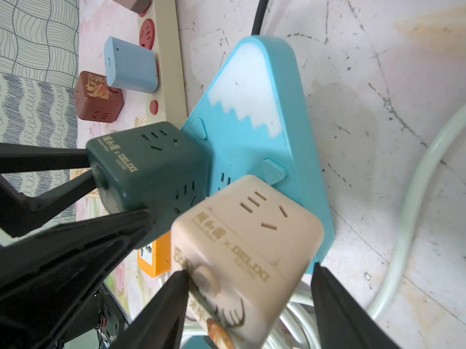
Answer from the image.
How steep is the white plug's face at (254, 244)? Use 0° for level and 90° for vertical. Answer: 71 degrees
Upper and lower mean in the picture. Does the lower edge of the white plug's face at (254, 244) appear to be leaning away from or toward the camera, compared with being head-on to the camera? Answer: toward
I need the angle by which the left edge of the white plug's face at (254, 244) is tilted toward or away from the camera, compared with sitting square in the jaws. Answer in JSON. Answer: {"direction": "toward", "degrees": 11}
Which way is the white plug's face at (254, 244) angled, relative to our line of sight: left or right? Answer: right
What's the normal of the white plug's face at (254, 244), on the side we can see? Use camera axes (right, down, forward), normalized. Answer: (0.15, -0.76, -0.63)
